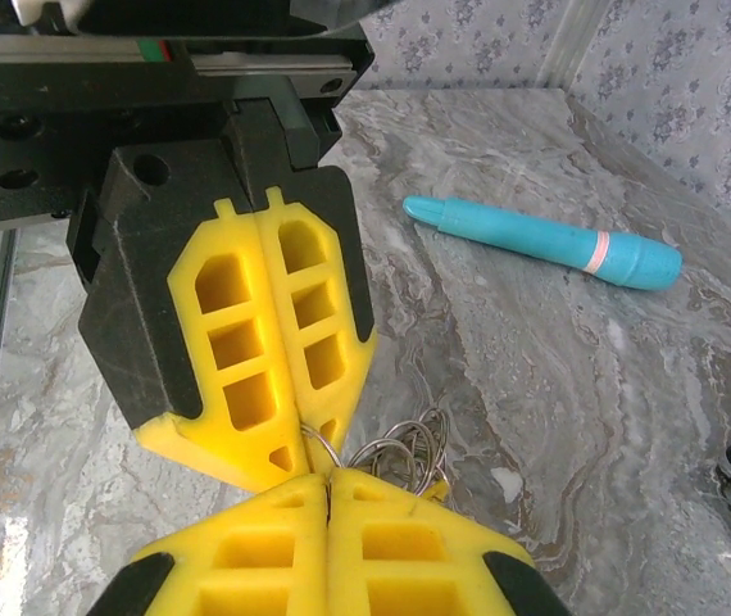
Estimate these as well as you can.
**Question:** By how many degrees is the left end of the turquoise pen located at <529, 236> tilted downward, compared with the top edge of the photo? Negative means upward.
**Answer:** -14

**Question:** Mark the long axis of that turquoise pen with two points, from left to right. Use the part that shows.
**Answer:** <403, 204> and <678, 273>

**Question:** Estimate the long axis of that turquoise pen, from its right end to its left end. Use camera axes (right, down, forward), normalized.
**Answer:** [-0.95, -0.28, 0.11]

